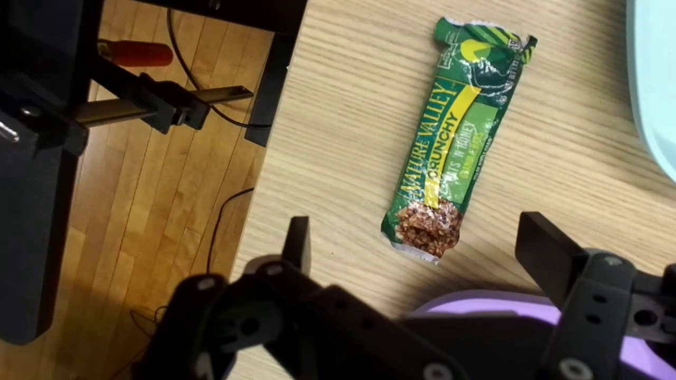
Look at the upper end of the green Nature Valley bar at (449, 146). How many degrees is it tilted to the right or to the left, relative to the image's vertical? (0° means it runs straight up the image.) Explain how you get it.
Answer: Ends: upper (497, 25); lower (407, 253)
Result: right by 22 degrees
